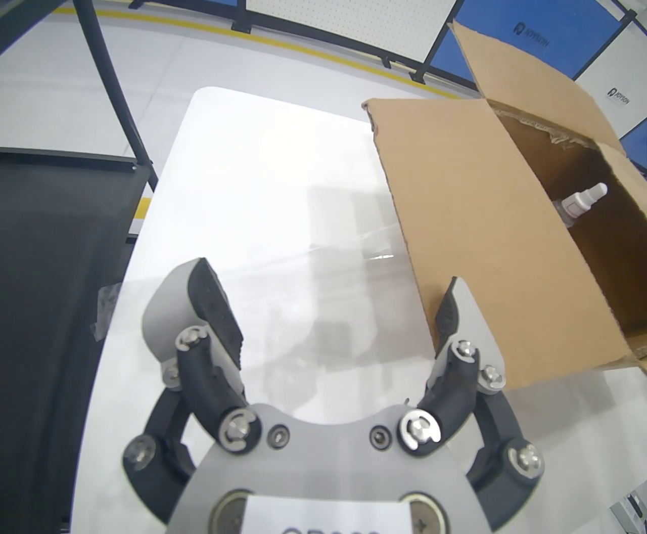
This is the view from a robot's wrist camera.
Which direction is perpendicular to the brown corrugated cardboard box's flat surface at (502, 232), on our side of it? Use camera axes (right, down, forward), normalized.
[0.06, -0.39, -0.92]
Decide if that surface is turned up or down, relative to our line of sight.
up
